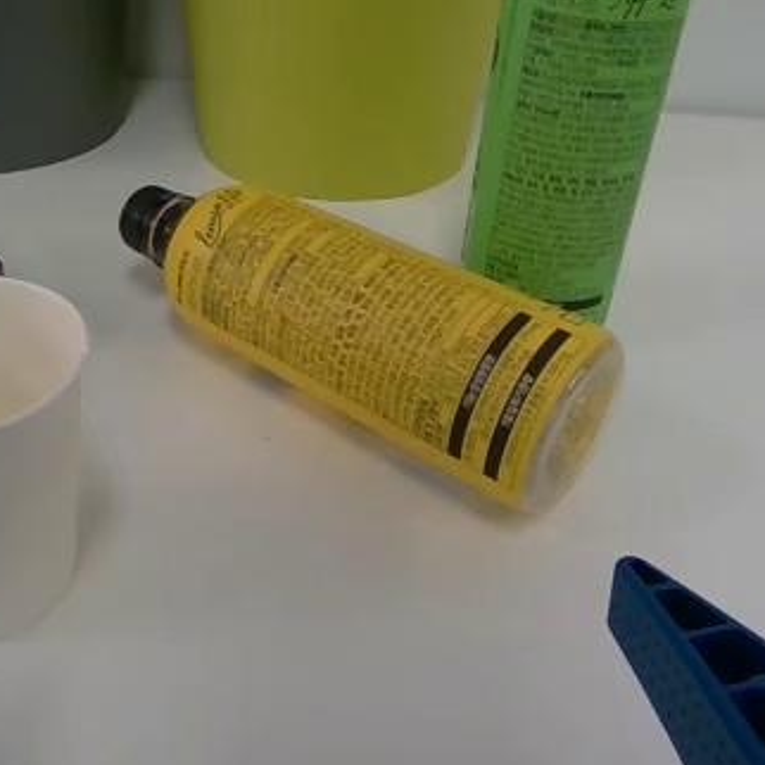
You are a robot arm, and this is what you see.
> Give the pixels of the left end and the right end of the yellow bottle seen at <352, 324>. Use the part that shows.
<124, 208> and <590, 444>
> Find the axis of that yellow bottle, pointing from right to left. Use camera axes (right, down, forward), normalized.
x=-0.79, y=-0.43, z=0.43
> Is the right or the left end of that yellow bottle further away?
the left end
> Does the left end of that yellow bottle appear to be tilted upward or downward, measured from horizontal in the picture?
upward
